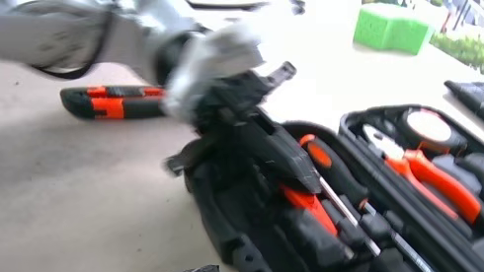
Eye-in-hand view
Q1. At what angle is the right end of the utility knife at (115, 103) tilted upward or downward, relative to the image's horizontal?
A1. 1 deg up.

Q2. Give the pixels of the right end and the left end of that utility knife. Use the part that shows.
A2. (163, 102) and (61, 105)

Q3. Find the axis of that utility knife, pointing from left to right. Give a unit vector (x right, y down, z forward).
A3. (0.96, -0.07, 0.25)

